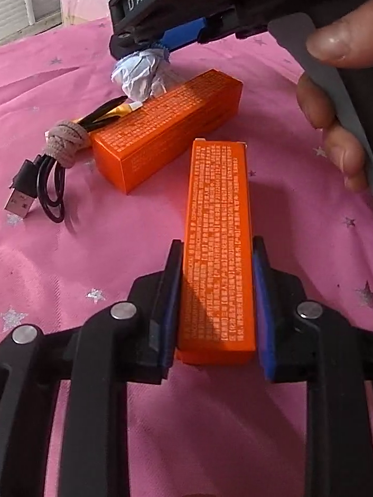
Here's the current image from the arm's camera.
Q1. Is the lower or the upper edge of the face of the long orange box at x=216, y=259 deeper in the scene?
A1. Upper

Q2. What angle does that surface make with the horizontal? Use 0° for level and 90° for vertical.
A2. 4 degrees

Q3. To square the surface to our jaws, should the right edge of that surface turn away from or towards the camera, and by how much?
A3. 0 degrees

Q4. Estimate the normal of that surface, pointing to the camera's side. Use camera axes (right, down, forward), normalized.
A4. (-0.06, -0.52, -0.85)

